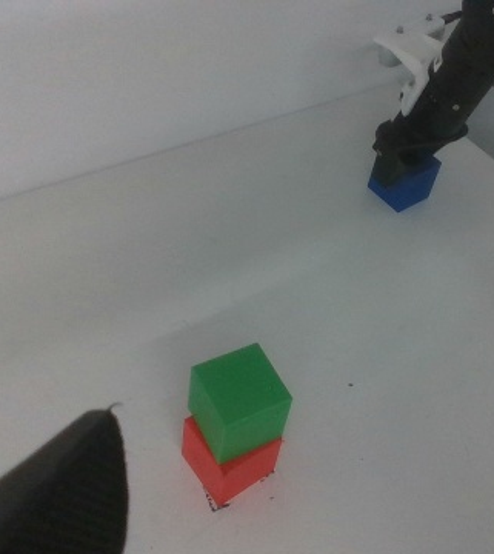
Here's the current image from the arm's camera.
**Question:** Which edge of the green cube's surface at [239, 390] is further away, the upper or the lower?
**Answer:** upper

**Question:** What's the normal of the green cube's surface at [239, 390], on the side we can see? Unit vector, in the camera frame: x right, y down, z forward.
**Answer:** x=0.11, y=-0.63, z=-0.77

